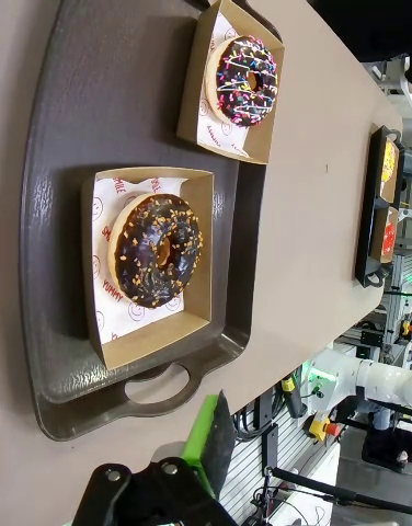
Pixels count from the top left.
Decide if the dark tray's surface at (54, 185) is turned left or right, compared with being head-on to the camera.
right
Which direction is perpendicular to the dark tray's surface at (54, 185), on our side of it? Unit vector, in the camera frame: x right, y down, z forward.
(0.77, 0.14, -0.63)
